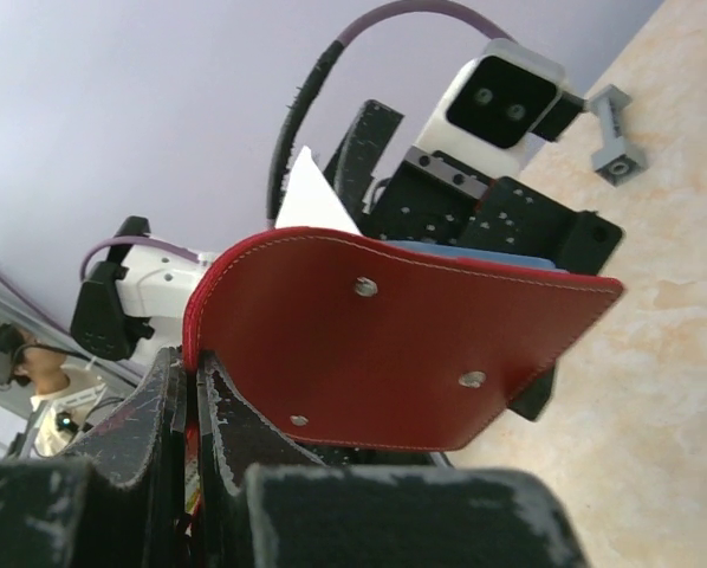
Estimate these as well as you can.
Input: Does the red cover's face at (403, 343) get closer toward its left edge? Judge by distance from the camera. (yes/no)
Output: Yes
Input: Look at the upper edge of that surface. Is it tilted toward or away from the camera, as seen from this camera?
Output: Toward
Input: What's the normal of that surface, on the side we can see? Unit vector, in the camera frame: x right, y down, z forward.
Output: x=0.24, y=0.62, z=-0.75
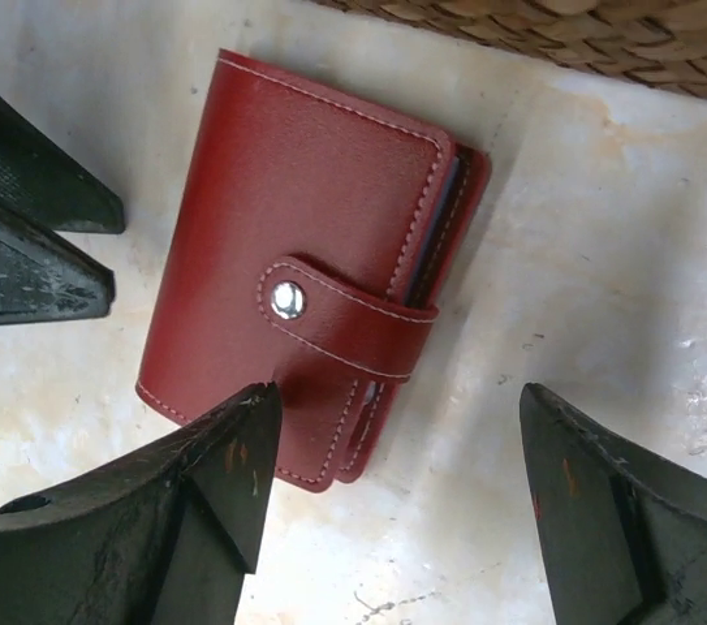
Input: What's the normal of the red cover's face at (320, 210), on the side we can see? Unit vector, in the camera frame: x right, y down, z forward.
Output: x=-0.38, y=0.19, z=-0.91
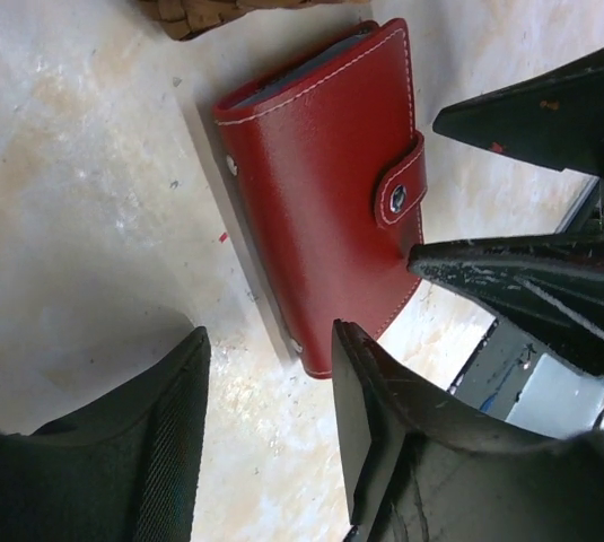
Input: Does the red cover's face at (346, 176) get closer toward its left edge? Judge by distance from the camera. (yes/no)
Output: Yes
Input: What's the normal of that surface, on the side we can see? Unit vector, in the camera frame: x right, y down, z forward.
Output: x=0.69, y=0.30, z=-0.66
